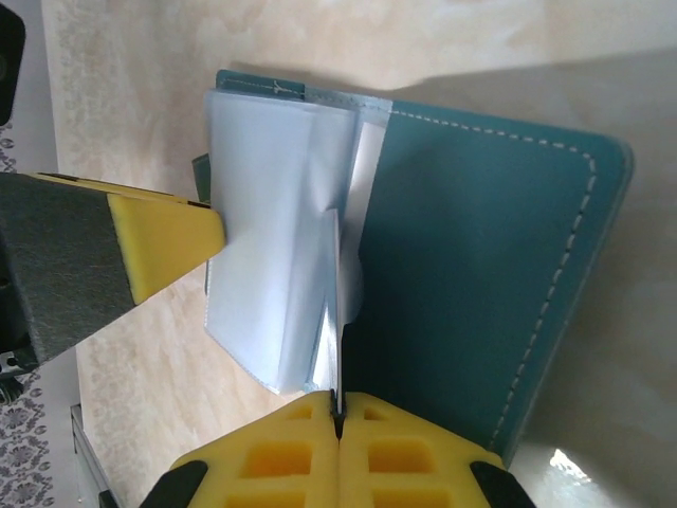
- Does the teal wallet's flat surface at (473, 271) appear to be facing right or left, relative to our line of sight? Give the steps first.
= Normal (right, down, forward): x=-0.77, y=0.04, z=-0.64
Result: Left
